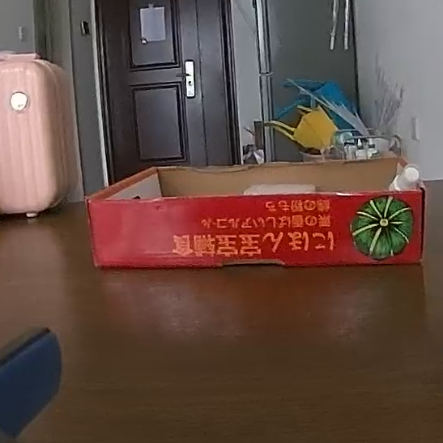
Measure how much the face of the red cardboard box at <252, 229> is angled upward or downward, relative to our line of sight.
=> 17 degrees downward
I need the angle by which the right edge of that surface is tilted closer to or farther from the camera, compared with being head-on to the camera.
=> 10 degrees closer to the camera
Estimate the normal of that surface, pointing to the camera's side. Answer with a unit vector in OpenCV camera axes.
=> (-0.21, 0.28, -0.94)
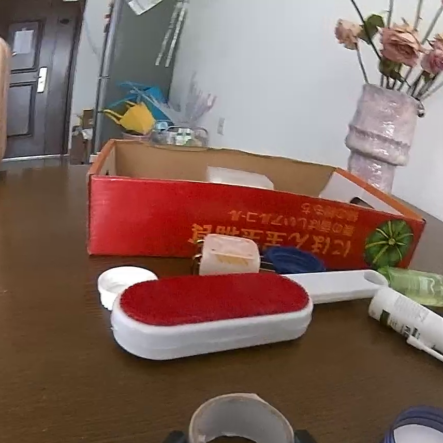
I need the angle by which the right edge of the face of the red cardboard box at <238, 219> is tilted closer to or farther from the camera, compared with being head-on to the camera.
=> 14 degrees farther from the camera
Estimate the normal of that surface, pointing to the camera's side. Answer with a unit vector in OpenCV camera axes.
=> (0.18, 0.37, -0.91)
